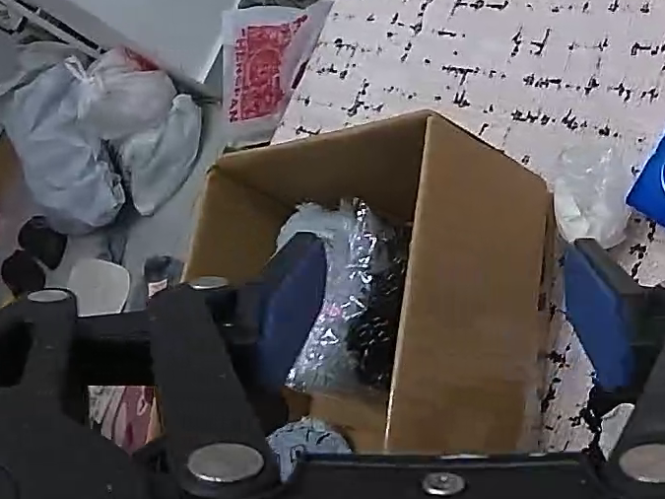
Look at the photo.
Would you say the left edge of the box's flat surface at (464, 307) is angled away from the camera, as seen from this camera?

Nope

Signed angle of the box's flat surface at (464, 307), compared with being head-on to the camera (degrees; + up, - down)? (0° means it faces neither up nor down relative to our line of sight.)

5

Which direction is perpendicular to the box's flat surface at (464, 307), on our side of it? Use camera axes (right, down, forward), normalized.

x=0.63, y=-0.09, z=-0.77

